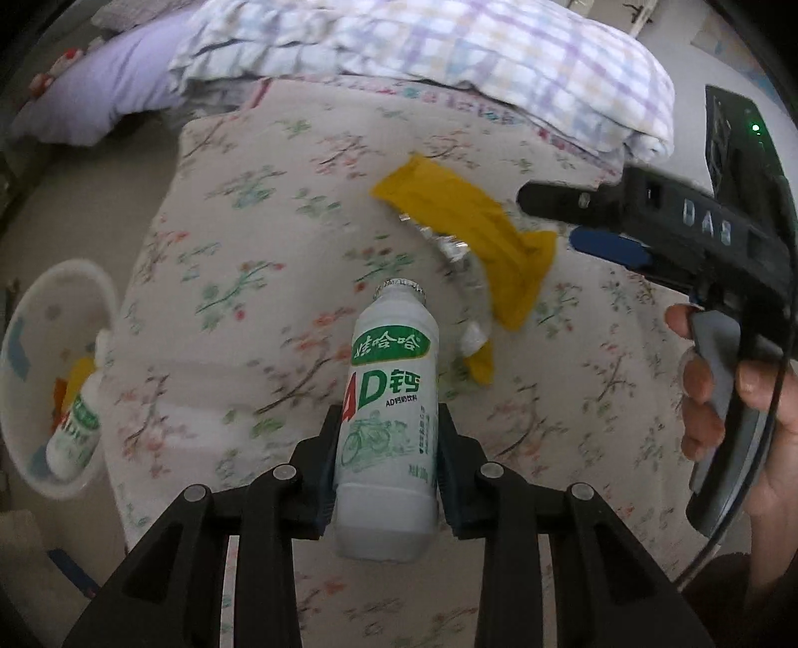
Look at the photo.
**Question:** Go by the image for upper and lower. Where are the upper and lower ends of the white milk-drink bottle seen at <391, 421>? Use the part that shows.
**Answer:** <398, 279> and <383, 561>

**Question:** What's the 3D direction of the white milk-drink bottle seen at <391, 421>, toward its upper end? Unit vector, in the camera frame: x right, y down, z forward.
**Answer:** [0.03, -0.78, 0.63]

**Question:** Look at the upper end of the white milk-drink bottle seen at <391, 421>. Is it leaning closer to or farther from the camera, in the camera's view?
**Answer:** Farther

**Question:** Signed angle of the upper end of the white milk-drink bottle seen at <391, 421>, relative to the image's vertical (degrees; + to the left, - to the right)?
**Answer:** -3

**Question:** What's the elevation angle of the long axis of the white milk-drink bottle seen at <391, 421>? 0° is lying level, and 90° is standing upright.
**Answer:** 16°

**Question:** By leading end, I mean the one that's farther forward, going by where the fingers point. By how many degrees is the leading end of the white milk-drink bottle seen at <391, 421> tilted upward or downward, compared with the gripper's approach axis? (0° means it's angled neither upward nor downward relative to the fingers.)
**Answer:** Up by 38°

